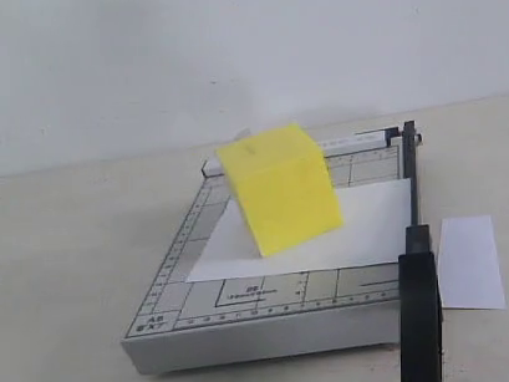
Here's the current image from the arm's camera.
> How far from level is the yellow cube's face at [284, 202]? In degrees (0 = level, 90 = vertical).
90°
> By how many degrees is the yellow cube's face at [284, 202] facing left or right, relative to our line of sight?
18° right
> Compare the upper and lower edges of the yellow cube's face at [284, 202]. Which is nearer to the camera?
the upper edge
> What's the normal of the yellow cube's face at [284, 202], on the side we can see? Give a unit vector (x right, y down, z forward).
x=0.24, y=0.37, z=-0.90
